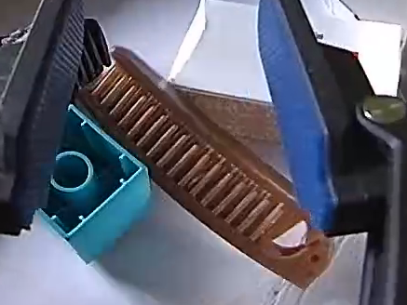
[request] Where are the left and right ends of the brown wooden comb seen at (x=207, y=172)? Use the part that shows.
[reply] (x=96, y=65) and (x=324, y=269)
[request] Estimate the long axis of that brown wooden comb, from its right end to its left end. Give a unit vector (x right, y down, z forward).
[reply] [-0.69, -0.65, 0.31]
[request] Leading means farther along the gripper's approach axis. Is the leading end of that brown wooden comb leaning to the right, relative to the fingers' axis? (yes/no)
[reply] No
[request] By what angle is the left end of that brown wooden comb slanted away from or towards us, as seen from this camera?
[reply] 18° away from us
